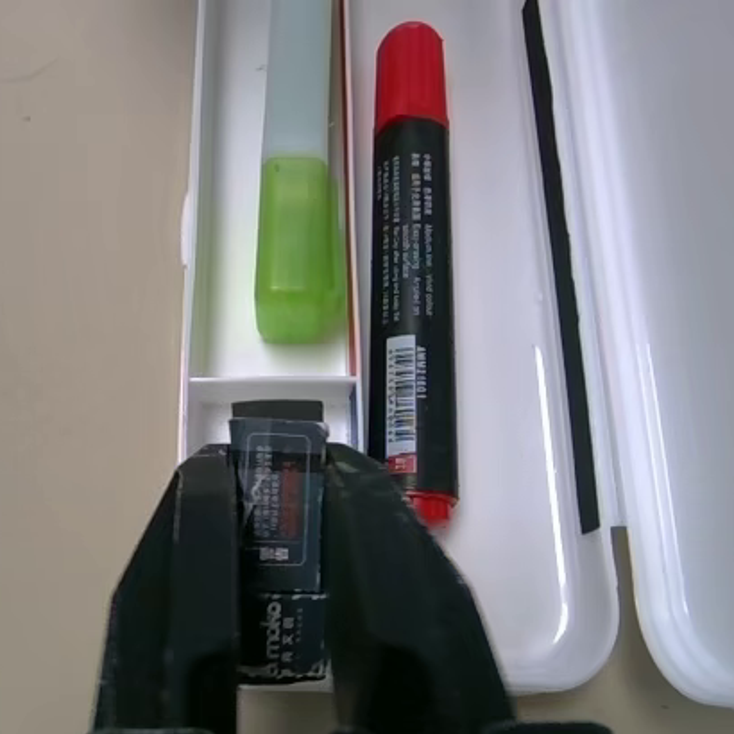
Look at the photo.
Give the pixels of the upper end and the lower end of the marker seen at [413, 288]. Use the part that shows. [407, 22] and [417, 525]
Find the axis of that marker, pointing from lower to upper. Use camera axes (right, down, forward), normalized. x=-0.01, y=-0.93, z=0.36
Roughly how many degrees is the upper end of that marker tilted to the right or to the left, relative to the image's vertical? left by 1°
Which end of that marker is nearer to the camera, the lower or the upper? lower
